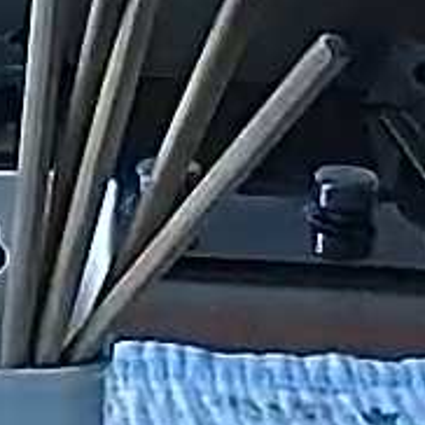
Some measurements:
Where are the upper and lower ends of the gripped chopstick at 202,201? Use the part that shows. 340,41 and 63,362
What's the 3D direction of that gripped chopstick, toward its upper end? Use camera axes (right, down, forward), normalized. (0.54, -0.62, -0.56)
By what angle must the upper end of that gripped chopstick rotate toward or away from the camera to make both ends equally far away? turn it 35 deg away from the camera
